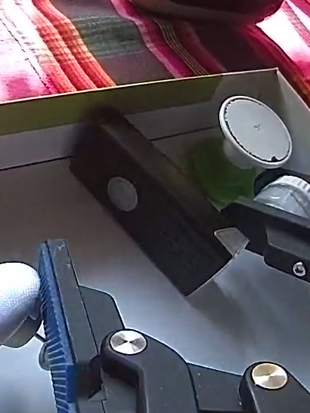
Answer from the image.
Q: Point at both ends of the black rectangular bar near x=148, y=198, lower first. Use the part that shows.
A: x=212, y=277 and x=81, y=121
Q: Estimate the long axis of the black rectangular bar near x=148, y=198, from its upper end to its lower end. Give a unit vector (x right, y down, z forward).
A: x=0.65, y=0.75, z=-0.11
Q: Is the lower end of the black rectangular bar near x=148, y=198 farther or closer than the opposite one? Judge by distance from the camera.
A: Closer
